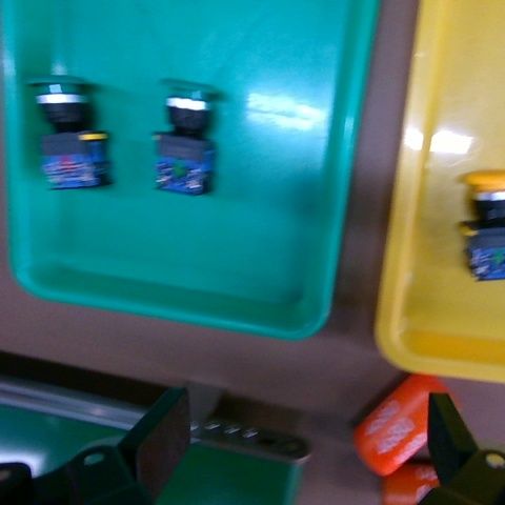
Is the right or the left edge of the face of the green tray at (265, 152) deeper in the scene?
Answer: left
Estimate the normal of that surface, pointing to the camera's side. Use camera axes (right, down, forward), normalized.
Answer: [-0.25, 0.23, -0.94]
